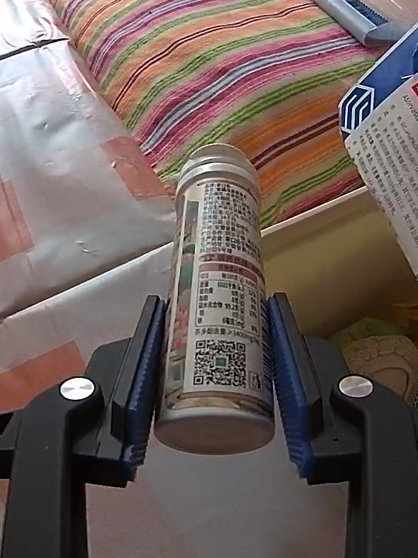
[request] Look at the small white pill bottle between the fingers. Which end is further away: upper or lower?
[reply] The upper end
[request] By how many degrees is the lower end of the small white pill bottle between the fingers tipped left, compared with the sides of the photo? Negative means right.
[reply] 2
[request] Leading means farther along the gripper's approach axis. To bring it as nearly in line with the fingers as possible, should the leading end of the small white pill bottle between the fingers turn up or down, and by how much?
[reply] Turn it 23 degrees down
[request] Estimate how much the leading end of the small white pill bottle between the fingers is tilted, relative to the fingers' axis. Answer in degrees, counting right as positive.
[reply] 2
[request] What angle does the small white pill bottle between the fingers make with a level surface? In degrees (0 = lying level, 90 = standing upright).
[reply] 9 degrees
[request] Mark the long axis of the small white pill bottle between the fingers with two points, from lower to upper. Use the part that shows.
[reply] (212, 455) and (222, 144)
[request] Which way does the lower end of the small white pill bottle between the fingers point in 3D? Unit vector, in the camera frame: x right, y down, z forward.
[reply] (-0.04, 0.76, -0.65)
